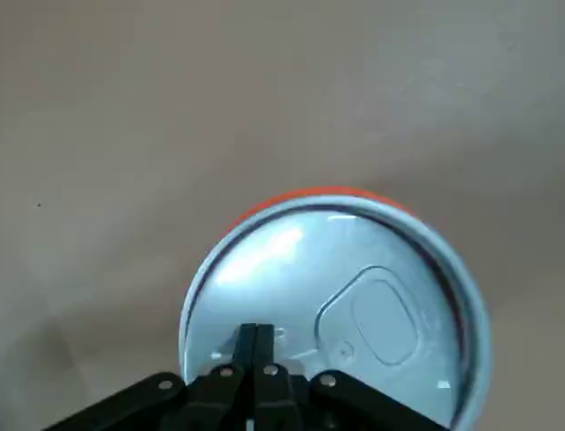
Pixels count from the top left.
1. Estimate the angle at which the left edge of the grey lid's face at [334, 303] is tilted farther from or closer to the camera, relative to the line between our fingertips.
1 degree farther
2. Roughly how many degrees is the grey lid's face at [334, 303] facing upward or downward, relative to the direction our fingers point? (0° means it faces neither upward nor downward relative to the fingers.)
7 degrees up
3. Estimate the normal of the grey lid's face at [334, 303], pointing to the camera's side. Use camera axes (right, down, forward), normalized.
(-0.01, -0.02, -1.00)
